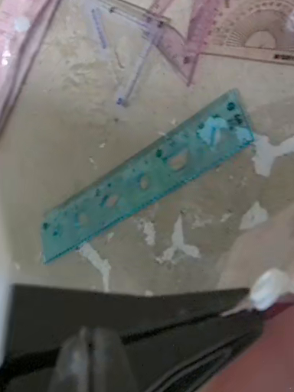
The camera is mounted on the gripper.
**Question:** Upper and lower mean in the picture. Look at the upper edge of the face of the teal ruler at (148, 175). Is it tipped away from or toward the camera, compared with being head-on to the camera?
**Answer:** Away

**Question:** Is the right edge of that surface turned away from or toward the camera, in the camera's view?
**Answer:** Toward

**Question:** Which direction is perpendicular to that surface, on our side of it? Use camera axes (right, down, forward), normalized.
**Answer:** [-0.62, -0.17, -0.77]

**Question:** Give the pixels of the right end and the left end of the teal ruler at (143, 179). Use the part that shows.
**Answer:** (250, 111) and (37, 247)

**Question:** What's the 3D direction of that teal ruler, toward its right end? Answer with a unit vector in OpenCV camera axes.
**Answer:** [0.75, -0.43, -0.51]

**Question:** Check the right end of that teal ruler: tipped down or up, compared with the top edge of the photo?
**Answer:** Up

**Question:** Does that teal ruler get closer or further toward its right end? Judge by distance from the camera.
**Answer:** Closer

